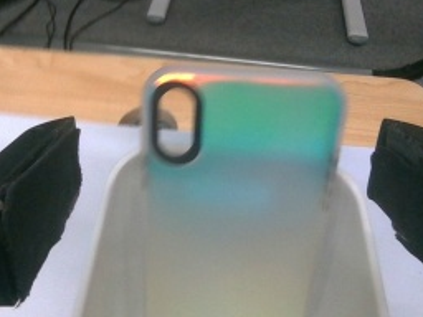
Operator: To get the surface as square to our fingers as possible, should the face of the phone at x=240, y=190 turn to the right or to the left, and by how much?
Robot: Turn it 4° right
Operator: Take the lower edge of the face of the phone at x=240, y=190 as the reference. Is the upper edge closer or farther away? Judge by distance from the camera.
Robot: Closer
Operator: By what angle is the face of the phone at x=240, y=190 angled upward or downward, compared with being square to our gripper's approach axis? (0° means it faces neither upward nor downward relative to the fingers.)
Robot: 1° down
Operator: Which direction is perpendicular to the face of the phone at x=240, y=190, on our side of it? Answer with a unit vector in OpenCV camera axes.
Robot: [0.00, 0.43, -0.90]
